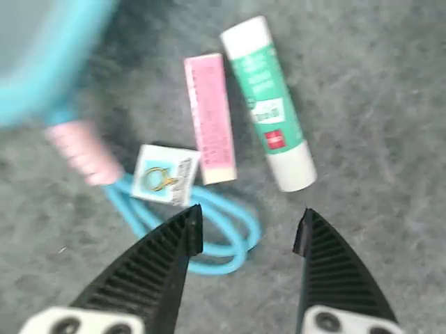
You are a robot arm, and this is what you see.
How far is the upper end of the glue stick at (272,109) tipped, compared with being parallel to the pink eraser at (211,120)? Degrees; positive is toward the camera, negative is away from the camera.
1
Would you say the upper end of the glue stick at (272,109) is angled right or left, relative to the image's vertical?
left
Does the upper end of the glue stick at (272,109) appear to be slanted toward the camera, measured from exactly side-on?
yes
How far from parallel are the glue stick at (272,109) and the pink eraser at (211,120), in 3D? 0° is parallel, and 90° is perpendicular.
14°
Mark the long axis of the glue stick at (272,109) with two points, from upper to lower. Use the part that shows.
(242,22) and (301,189)
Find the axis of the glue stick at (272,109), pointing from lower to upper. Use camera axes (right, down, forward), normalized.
x=-0.38, y=-0.88, z=-0.28
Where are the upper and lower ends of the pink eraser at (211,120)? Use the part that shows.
(201,55) and (220,181)
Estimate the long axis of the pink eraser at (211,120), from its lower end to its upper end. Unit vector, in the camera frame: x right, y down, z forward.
x=-0.14, y=-0.94, z=-0.31
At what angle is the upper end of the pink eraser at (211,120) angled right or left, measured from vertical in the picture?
left by 9°
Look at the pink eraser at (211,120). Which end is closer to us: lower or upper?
upper
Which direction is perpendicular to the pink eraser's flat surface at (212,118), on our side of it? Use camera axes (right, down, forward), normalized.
x=0.02, y=0.30, z=-0.95
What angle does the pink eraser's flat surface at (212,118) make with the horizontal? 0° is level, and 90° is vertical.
2°
